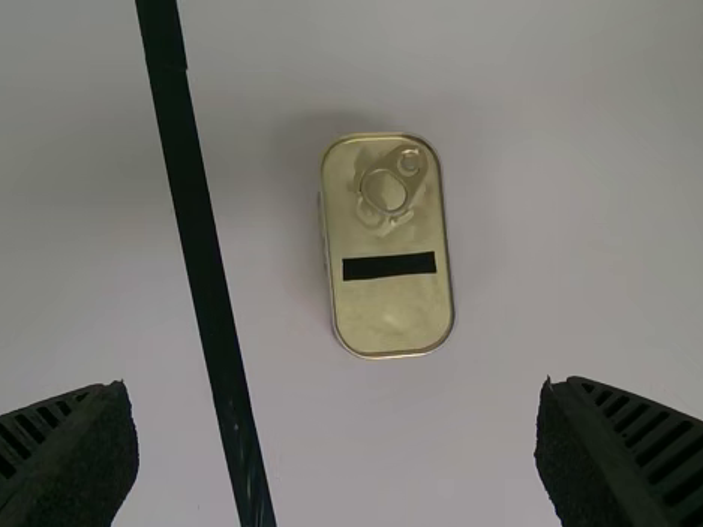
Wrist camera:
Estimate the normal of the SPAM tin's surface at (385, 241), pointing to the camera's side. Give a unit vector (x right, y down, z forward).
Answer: [0.10, -0.13, -0.99]
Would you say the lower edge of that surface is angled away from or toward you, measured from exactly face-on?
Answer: toward
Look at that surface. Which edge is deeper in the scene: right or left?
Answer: right
